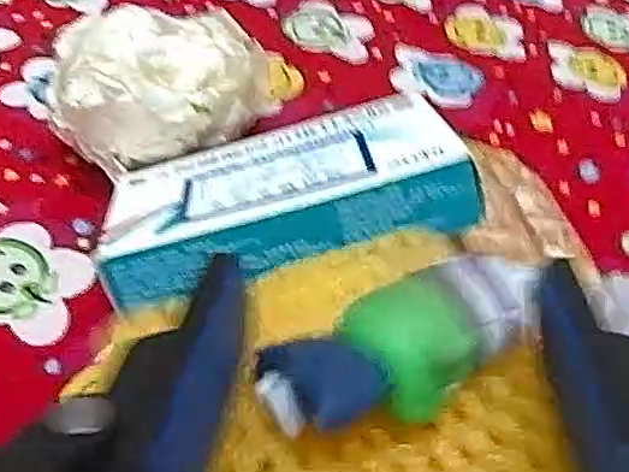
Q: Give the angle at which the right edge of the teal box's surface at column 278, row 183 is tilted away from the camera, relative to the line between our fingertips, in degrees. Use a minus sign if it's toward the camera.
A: -12
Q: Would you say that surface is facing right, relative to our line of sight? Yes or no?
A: no
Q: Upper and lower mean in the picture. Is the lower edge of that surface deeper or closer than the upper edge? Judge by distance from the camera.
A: closer
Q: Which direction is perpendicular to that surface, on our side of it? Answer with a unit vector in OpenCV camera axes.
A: [-0.25, -0.81, -0.52]
